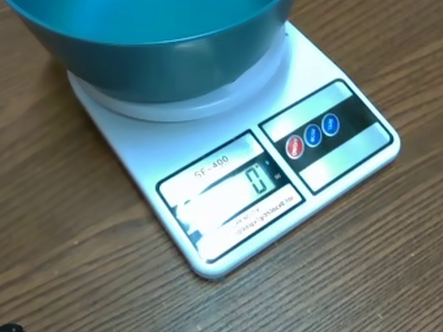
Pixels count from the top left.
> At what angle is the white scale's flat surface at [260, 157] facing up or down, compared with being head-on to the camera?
27 degrees up.
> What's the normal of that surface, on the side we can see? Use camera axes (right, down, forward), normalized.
[0.04, -0.44, -0.90]
